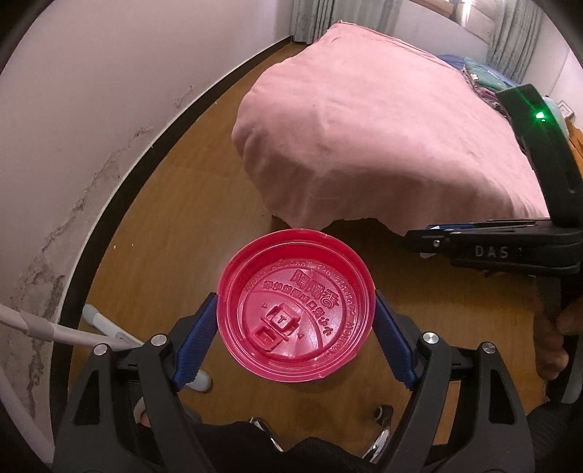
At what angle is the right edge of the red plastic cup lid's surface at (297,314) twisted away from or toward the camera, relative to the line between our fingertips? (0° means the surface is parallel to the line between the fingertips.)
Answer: toward the camera by 3 degrees
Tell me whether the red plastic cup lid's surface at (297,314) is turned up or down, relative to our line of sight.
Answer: up
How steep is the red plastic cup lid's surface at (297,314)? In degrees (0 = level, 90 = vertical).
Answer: 8 degrees
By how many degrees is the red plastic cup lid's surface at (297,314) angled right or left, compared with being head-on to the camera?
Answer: left by 1 degree
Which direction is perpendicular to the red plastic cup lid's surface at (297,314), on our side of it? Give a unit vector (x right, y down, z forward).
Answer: x=-0.04, y=-0.52, z=-0.85
